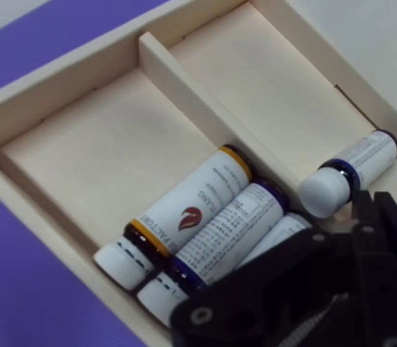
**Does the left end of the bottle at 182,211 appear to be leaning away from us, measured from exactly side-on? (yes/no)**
no

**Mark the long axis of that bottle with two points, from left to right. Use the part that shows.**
110,276 and 245,155

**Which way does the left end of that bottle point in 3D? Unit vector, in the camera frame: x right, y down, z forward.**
(-0.72, 0.64, -0.26)

